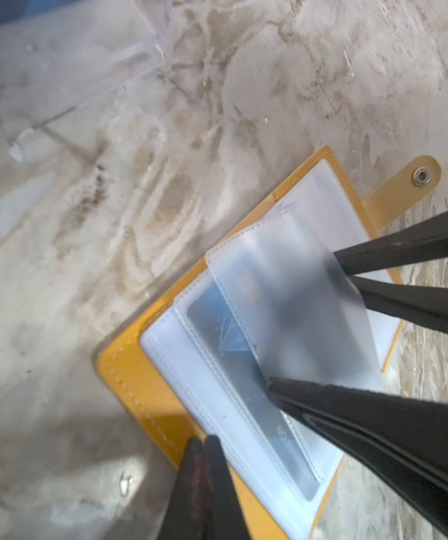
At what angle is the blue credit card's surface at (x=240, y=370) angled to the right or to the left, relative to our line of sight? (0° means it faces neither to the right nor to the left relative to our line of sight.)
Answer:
36° to the right
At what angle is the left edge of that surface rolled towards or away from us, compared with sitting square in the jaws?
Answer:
28° towards us
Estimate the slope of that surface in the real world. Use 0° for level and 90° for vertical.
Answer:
4°
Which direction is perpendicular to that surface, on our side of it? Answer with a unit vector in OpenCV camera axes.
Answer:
[0.54, -0.18, -0.82]
